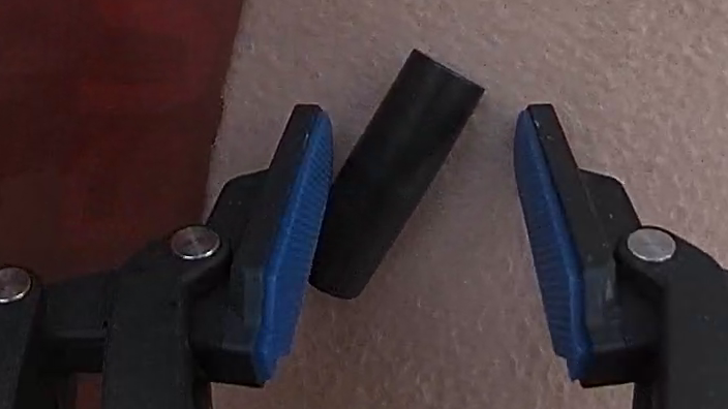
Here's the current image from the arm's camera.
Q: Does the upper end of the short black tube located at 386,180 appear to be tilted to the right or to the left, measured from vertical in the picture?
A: to the right
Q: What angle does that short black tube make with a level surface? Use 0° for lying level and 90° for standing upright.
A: 2 deg
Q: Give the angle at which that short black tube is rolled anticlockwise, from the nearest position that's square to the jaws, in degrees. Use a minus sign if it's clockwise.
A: -29
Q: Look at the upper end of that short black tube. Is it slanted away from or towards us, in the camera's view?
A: towards us
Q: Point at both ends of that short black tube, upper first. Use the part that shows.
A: 448,65 and 323,293
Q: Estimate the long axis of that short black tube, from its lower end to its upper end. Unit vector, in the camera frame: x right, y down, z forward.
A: x=0.45, y=-0.84, z=-0.30
